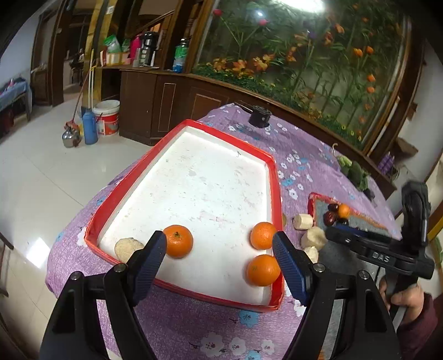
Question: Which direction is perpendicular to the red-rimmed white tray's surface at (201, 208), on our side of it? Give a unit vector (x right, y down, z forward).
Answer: [0.32, -0.71, -0.63]

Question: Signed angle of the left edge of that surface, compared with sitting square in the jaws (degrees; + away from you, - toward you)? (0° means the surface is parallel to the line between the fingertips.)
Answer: -18

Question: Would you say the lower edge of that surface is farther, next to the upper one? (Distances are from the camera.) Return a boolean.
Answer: false

